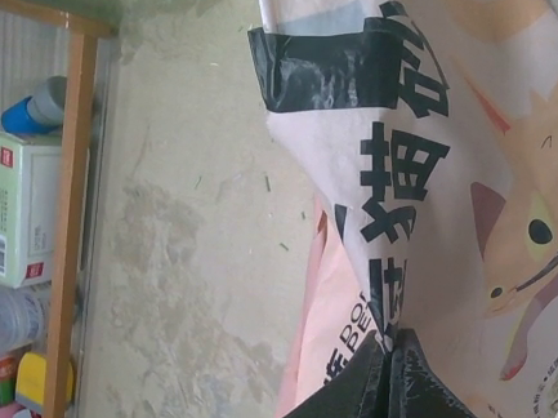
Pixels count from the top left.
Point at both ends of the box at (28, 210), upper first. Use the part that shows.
(33, 134) and (23, 287)

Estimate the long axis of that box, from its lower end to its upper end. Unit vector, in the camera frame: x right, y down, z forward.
x=0.20, y=-0.95, z=-0.24

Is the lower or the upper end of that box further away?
lower

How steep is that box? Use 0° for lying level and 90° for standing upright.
0 degrees

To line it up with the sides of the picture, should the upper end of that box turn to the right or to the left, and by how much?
turn it left by 4 degrees

